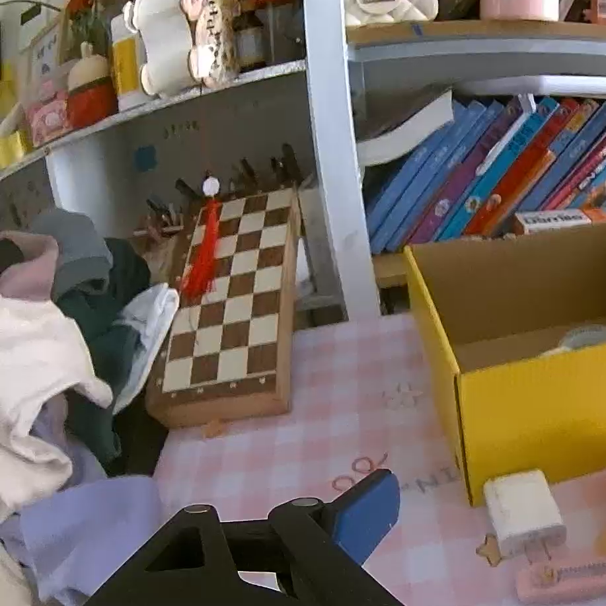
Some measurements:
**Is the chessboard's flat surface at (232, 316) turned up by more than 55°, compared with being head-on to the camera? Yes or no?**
no

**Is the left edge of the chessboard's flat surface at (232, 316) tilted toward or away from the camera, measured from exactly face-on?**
away from the camera

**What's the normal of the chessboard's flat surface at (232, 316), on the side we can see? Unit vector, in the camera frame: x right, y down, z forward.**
(-0.26, -0.60, -0.76)

